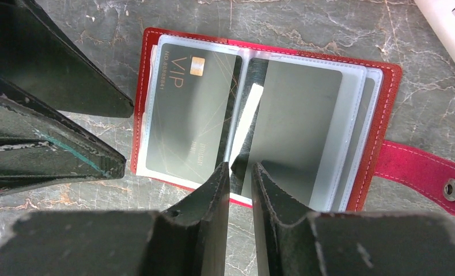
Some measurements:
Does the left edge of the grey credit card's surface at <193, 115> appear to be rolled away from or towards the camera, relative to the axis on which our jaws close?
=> Away.
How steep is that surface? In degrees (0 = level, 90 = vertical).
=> 4 degrees.
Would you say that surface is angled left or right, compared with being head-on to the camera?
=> Left.
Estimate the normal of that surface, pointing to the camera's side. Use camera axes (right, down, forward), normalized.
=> x=-0.28, y=0.12, z=-0.95
